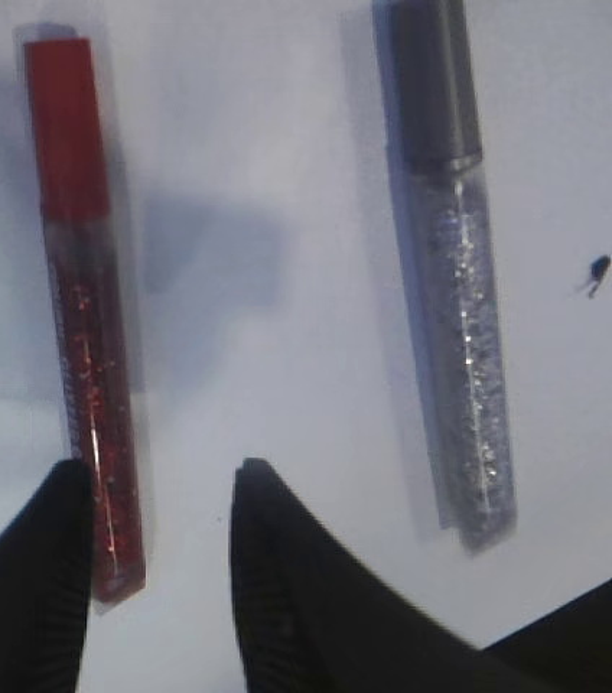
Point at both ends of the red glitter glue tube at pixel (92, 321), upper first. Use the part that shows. (55, 39) and (127, 600)
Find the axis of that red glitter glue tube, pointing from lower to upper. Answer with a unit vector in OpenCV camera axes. x=-0.01, y=-0.92, z=-0.39
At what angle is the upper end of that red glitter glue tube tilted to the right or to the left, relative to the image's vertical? 7° to the left
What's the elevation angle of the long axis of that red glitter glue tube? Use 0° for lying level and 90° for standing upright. 1°
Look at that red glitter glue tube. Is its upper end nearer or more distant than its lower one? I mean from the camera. nearer
